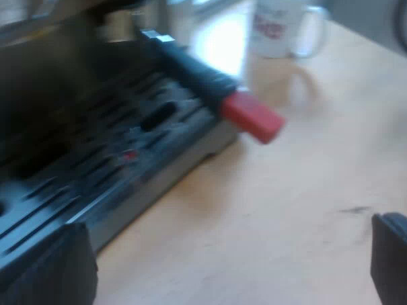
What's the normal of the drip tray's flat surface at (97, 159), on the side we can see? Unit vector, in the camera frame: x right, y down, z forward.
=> [0.08, -0.64, -0.76]
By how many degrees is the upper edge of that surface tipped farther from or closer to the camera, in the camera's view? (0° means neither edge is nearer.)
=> 39 degrees farther
